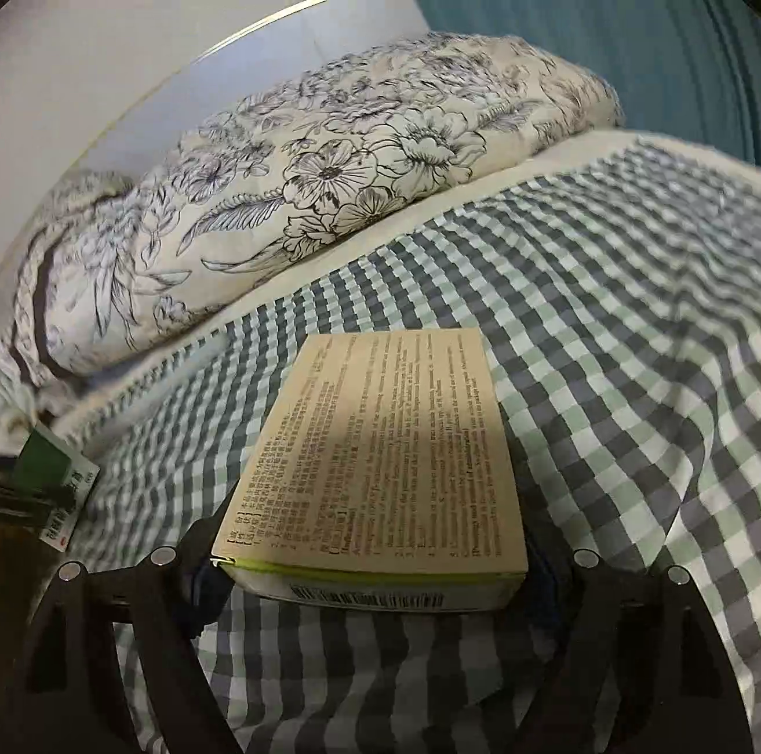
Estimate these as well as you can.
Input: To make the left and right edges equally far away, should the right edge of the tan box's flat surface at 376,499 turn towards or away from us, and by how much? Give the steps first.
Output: Normal (right, down, forward): (-0.07, -0.85, -0.52)
Result: turn it 5° away from us
